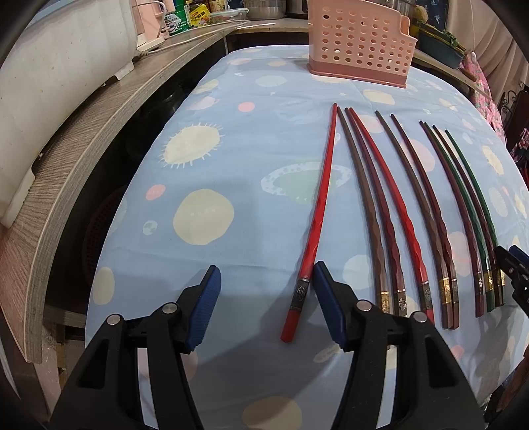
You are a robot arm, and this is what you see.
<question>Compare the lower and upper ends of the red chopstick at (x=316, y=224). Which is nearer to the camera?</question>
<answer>the lower end</answer>
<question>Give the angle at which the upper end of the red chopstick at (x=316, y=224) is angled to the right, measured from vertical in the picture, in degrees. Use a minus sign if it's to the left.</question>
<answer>12</answer>
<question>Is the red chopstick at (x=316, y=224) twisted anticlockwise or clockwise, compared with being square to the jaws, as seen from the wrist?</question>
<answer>clockwise</answer>
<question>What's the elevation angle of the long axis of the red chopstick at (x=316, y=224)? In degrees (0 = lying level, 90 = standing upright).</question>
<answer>0 deg</answer>
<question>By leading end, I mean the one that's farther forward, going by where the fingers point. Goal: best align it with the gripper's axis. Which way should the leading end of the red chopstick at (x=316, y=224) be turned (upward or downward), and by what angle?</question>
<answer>turn it downward by 47 deg</answer>
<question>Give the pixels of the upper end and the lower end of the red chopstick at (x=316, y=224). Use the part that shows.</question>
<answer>(x=335, y=103) and (x=285, y=342)</answer>
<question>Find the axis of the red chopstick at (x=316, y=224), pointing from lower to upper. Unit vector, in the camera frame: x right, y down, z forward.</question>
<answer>[0.30, -0.85, 0.44]</answer>
